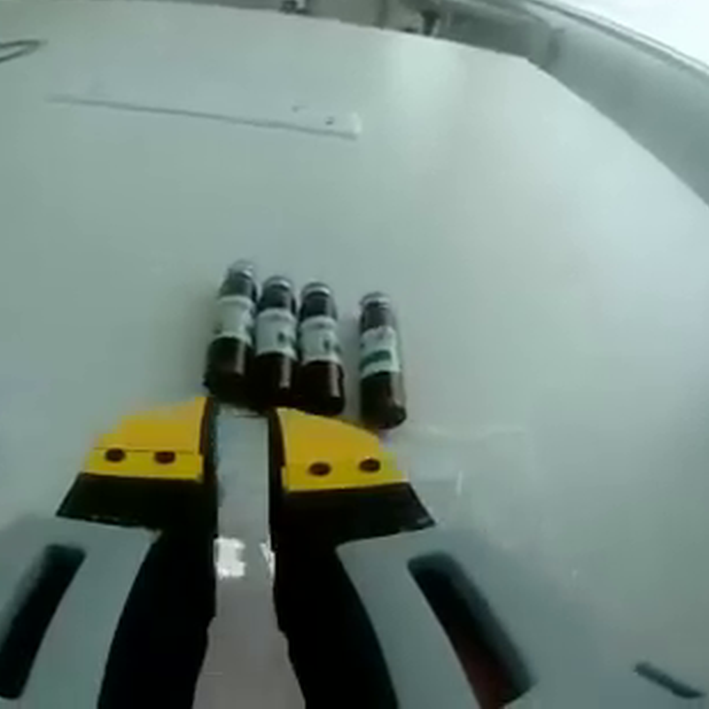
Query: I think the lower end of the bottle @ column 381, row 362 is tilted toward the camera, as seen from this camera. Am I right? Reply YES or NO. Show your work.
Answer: Ends: lower column 383, row 430; upper column 376, row 293
Axis, upper to lower (right, down, forward): [0.01, 0.78, -0.63]
Result: YES
